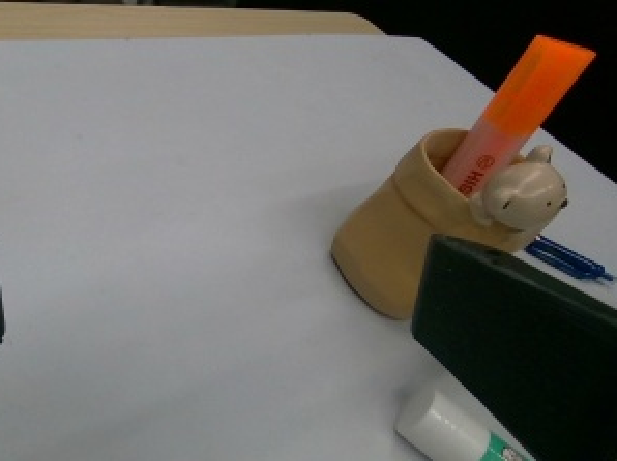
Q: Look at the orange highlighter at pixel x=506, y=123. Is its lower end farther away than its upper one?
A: yep
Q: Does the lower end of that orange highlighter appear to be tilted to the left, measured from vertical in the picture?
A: yep
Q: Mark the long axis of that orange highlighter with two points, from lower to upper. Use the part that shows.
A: x=454, y=189 and x=570, y=43
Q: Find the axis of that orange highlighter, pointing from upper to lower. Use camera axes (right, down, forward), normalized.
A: (-0.44, 0.77, 0.47)
